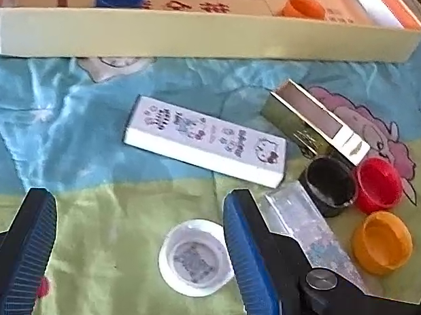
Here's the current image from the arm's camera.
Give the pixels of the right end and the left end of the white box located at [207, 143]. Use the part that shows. [287, 168] and [128, 118]
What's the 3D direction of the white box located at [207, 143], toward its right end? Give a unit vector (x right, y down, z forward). x=0.95, y=0.30, z=0.08
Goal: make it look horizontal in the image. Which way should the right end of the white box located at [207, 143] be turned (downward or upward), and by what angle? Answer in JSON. {"turn": "up", "degrees": 18}
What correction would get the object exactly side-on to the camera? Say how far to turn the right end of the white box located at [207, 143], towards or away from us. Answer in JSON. {"turn": "towards", "degrees": 4}
